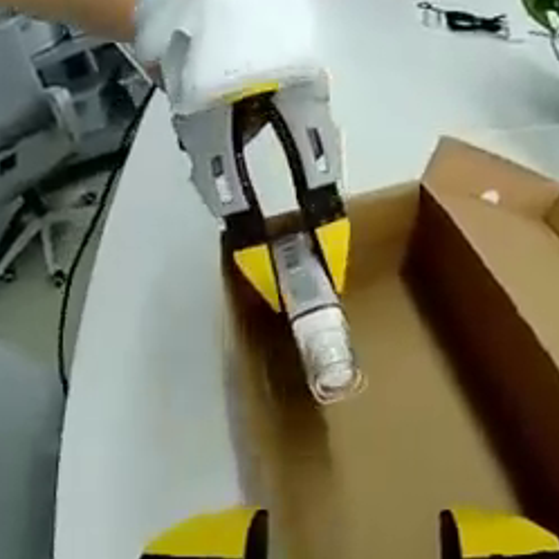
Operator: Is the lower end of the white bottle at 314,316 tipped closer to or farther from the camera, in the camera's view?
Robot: closer
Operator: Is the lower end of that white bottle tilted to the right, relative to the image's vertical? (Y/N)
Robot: Y
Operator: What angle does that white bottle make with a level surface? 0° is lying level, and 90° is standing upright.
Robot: 3 deg
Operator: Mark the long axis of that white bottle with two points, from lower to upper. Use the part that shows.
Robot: 342,397 and 286,235
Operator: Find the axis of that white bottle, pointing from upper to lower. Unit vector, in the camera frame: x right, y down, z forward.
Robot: x=0.21, y=0.69, z=-0.69
